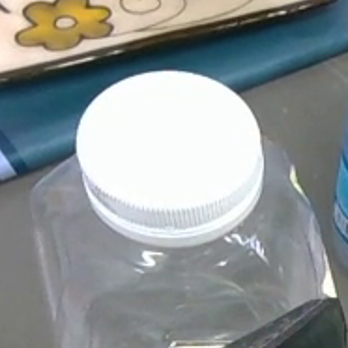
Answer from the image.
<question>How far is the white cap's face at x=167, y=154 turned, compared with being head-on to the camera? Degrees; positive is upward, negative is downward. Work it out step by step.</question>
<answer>Normal (right, down, forward): (-0.06, -0.49, -0.87)
Result: 31</answer>
